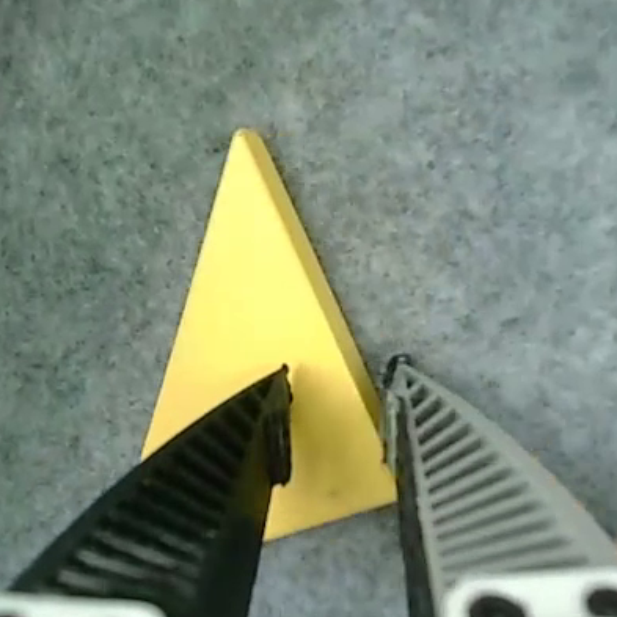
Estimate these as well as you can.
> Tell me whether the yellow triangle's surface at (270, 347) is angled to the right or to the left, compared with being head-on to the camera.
To the left.
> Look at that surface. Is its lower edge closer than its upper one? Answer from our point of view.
No.
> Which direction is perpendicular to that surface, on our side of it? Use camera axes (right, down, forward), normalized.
x=-0.35, y=0.25, z=-0.90
